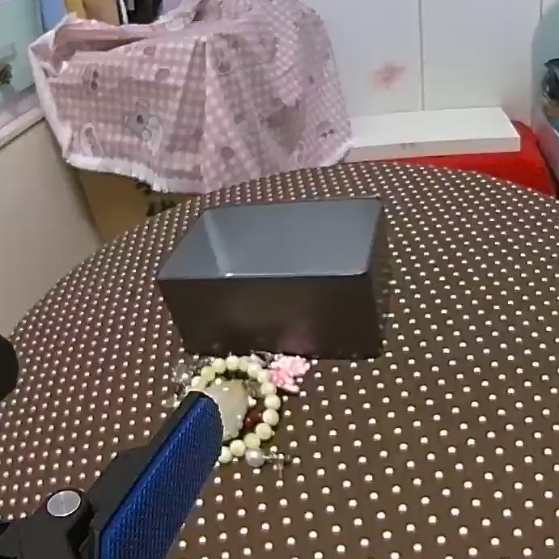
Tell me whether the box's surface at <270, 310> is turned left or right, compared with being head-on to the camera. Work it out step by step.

Normal (right, down, forward): x=-0.26, y=0.60, z=-0.76
Result: left

